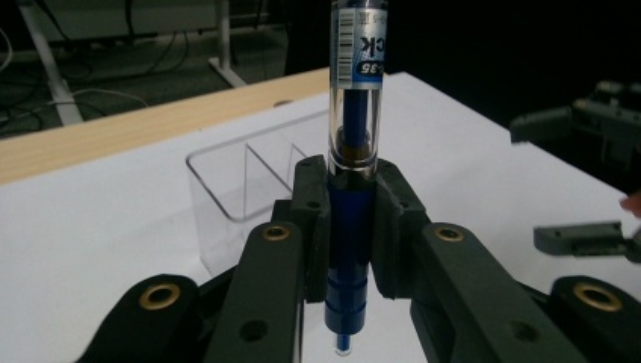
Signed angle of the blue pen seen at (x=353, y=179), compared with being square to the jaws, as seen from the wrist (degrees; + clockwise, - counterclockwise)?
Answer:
1
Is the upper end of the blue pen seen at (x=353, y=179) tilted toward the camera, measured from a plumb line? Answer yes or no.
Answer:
no
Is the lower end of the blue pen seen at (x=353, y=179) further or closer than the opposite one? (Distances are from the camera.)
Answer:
further
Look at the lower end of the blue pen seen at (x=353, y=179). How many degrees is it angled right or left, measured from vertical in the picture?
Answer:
left by 2°
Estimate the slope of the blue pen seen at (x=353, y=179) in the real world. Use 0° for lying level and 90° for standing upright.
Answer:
56°
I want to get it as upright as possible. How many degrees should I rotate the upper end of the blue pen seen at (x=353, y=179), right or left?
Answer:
turn it right by 18°
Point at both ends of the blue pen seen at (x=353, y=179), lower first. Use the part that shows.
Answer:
(x=345, y=355) and (x=360, y=0)
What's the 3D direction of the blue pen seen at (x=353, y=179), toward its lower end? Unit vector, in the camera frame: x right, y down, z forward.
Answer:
x=-0.02, y=0.98, z=0.19
